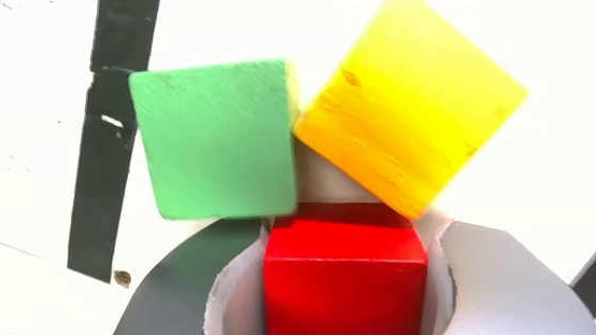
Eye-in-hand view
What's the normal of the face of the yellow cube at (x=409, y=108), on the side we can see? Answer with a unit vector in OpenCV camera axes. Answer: x=-0.09, y=0.23, z=-0.97
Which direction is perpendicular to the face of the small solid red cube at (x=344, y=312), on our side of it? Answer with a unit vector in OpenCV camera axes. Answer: x=-0.05, y=0.22, z=-0.97
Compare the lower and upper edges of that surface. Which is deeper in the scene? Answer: the lower edge
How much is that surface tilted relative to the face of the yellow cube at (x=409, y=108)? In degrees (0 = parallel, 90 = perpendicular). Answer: 2 degrees
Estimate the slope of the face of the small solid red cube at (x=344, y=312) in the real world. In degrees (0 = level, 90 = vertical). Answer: 1 degree
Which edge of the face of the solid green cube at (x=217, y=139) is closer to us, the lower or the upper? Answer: the upper edge
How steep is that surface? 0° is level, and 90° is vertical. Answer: 2 degrees
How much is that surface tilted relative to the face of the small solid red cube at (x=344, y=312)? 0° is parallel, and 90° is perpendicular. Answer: 1 degree
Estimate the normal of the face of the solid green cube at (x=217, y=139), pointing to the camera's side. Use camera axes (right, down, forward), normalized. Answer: x=-0.06, y=0.21, z=-0.98
